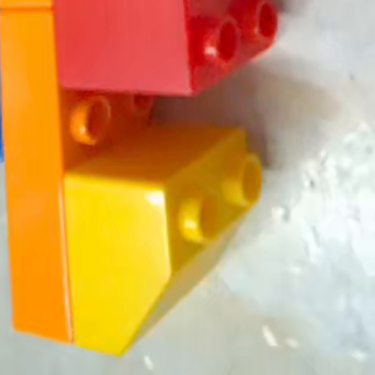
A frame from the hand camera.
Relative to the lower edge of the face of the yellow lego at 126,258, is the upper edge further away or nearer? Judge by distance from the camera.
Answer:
nearer
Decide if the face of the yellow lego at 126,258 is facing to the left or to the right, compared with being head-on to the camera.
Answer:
to the left
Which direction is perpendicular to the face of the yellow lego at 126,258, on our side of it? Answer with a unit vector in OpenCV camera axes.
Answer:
[-0.58, 0.35, -0.73]
